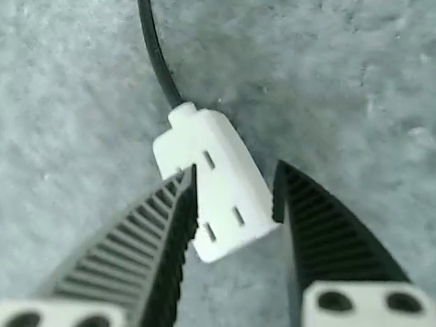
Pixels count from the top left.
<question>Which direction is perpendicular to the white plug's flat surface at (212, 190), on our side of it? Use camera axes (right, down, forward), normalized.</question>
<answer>x=-0.42, y=0.10, z=-0.90</answer>
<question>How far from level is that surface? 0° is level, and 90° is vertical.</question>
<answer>4°</answer>
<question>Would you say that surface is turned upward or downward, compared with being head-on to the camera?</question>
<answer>downward</answer>
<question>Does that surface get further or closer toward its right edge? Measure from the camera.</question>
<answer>closer</answer>
